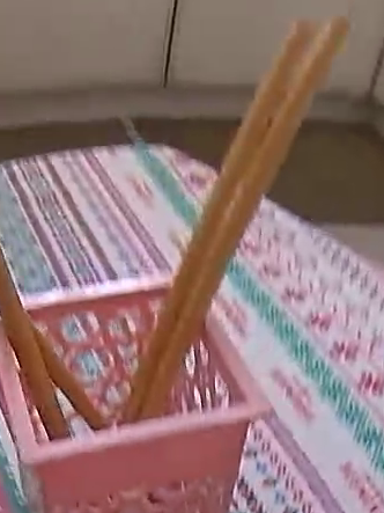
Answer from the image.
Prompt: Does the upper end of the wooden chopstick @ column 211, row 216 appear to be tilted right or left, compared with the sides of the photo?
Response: Right

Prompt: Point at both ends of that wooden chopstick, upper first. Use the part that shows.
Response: column 306, row 20 and column 126, row 419

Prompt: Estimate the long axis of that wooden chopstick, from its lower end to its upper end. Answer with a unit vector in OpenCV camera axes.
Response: [0.39, -0.92, 0.04]

